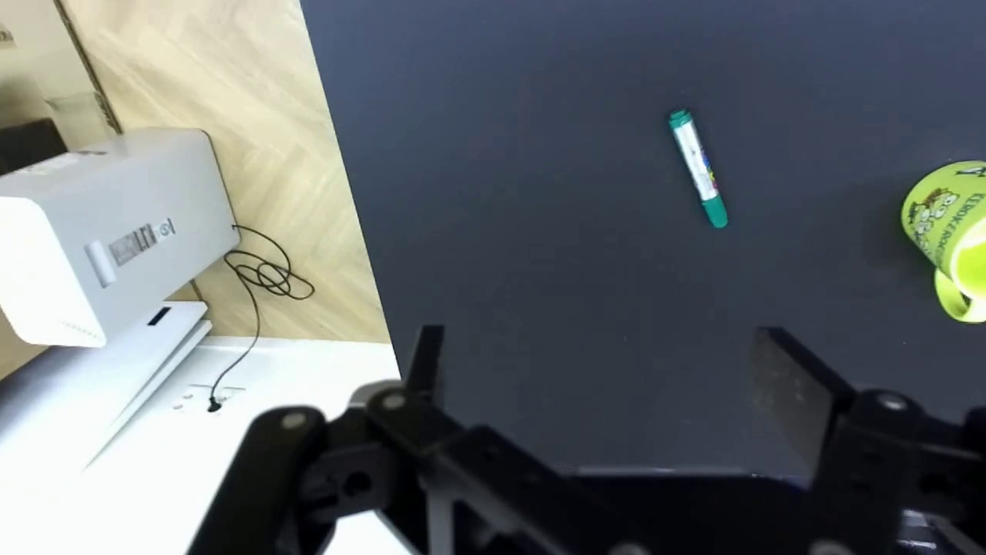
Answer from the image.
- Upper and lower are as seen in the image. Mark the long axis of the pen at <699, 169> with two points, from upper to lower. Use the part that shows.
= <676, 110> and <722, 227>
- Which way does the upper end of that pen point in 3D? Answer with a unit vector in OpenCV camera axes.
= [-0.49, -0.79, -0.38]
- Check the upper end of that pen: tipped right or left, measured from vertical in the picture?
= left
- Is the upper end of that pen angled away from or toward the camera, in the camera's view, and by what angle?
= 22° toward the camera
